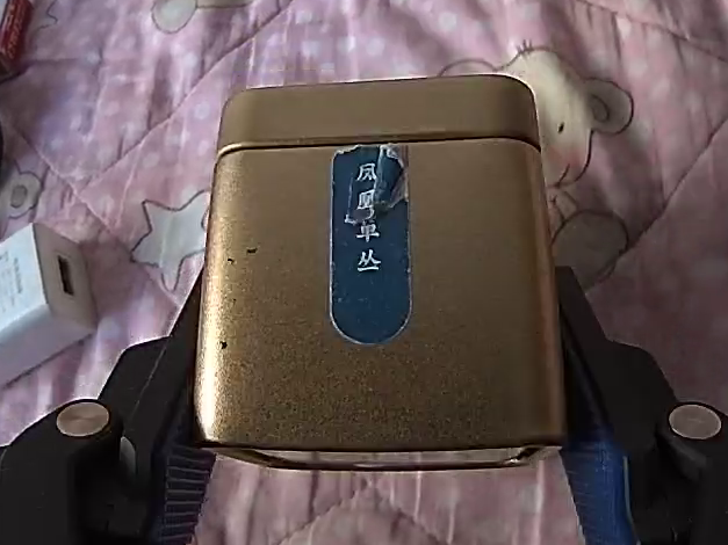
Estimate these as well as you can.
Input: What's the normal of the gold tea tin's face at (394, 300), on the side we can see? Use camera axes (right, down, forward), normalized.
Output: (-0.16, -0.25, -0.96)
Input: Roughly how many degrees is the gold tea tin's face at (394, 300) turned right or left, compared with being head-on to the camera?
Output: left by 7 deg
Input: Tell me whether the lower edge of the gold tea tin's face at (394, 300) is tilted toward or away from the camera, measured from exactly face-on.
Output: toward the camera
